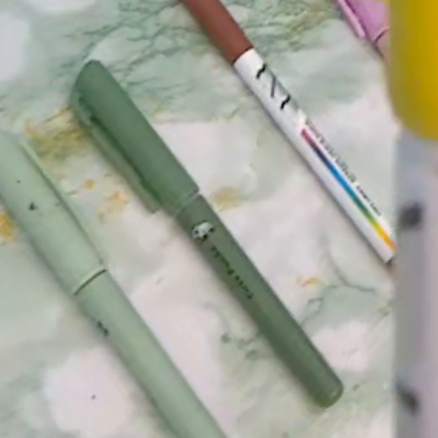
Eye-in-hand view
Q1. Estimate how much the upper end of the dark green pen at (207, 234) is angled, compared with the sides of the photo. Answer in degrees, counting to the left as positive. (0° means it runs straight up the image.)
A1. 38

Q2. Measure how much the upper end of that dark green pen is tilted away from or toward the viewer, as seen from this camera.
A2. away by 7 degrees

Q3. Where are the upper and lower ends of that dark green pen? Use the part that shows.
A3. (76, 69) and (338, 399)

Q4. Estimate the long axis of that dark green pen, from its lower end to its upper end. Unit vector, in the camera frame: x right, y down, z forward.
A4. [-0.64, -0.76, 0.12]

